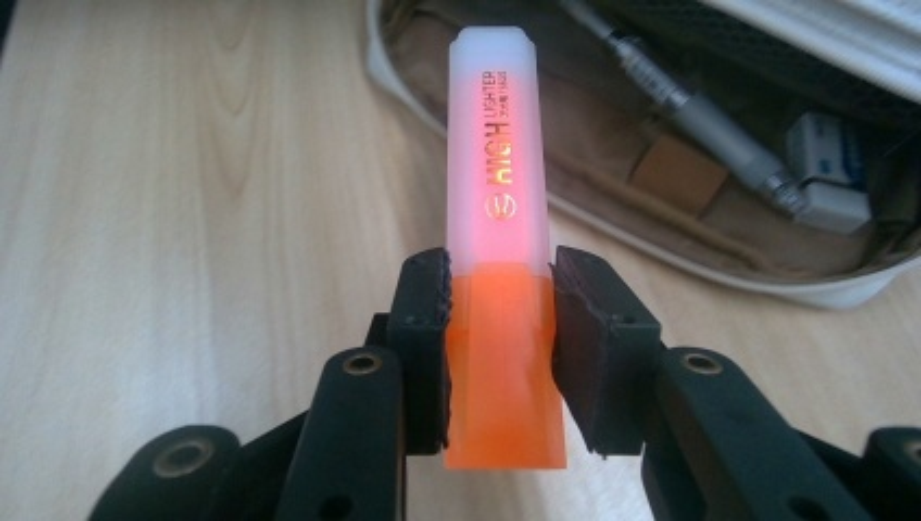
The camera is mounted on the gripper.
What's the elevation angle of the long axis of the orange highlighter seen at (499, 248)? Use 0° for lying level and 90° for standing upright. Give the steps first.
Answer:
Ends: lower (509, 467); upper (489, 26)
Axis, upper to lower (right, down, forward): (0.00, 0.89, -0.46)
Up: (0.00, -0.45, -0.89)
Result: 1°
